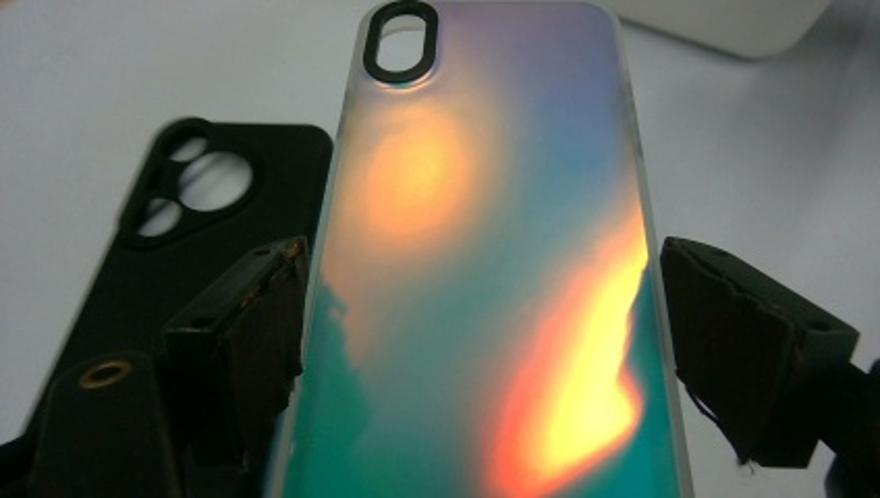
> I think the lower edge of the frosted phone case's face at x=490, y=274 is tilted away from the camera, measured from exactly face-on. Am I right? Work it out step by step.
Normal (right, down, forward): (-0.04, -0.36, -0.93)
Result: no
